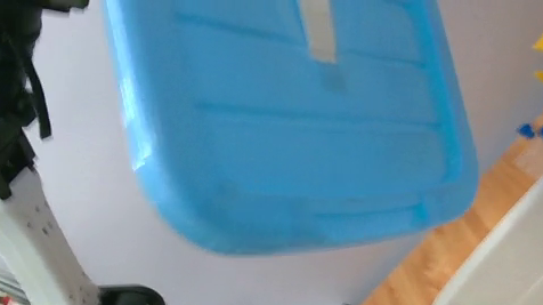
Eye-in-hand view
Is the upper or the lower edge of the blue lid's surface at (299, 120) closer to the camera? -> lower
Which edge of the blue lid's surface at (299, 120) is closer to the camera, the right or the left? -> left
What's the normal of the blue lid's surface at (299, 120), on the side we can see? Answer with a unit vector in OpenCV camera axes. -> (0.58, -0.41, -0.70)
